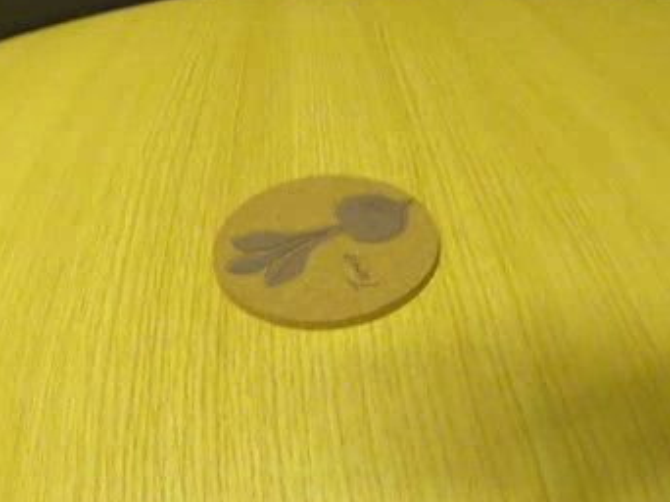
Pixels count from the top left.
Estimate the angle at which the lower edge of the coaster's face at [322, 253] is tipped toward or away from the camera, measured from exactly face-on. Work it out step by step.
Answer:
Normal (right, down, forward): (-0.06, -0.72, -0.69)
Result: toward by 46 degrees
